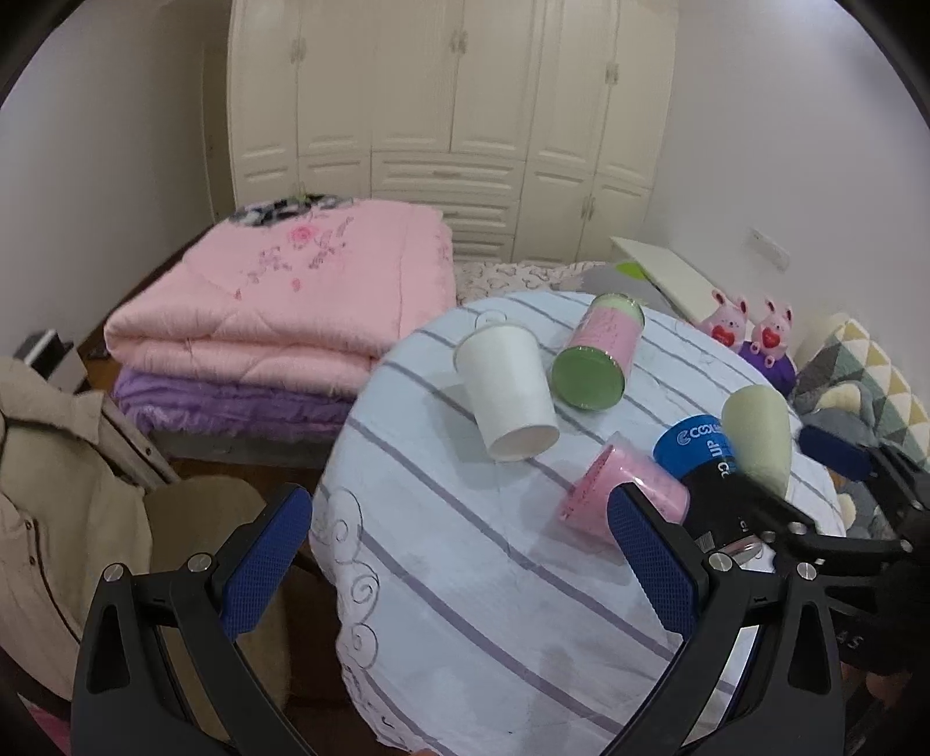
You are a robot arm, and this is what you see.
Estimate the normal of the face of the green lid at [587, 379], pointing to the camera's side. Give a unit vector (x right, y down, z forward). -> x=-0.49, y=0.48, z=-0.73
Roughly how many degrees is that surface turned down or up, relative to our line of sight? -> 30 degrees down.
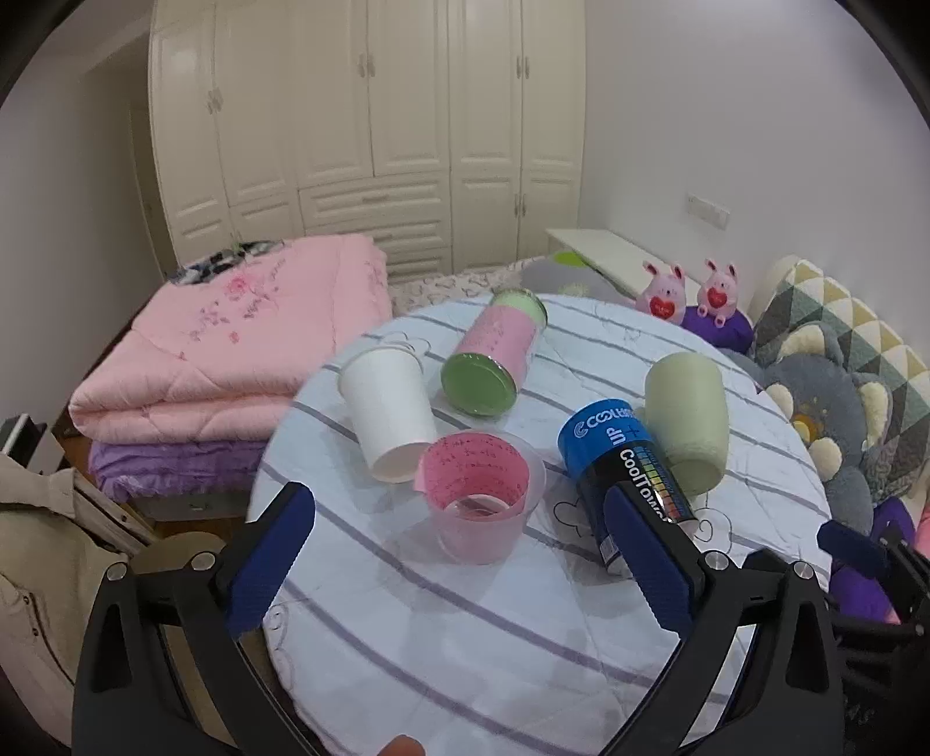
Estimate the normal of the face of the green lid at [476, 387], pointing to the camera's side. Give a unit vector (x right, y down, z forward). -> x=-0.36, y=0.53, z=-0.77
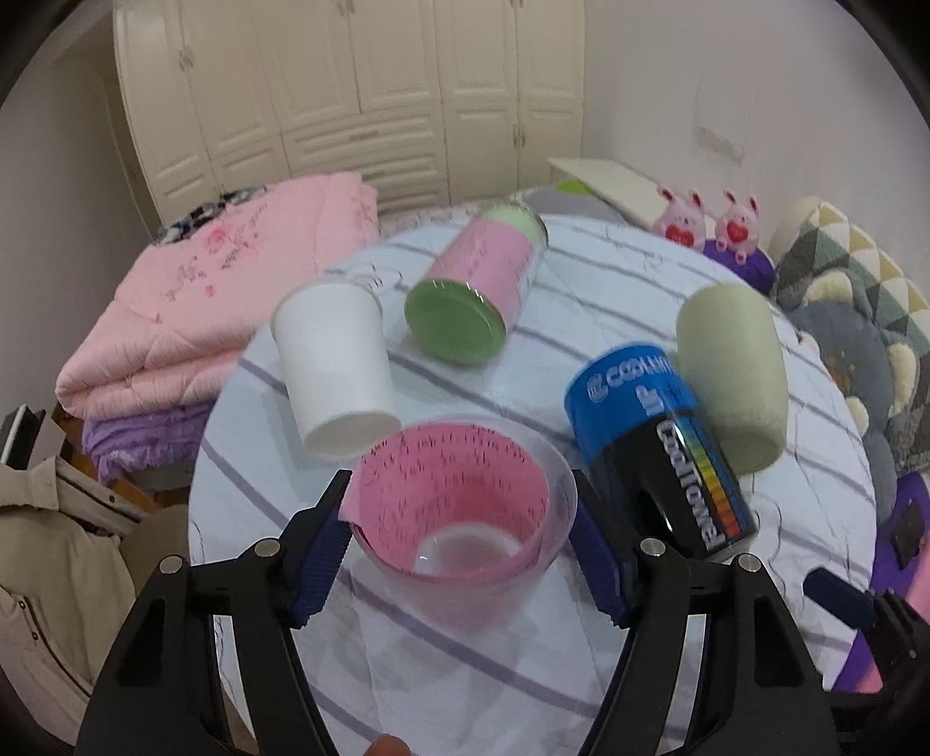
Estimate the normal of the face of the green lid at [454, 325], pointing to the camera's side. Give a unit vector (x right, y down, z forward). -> x=-0.35, y=0.67, z=-0.66
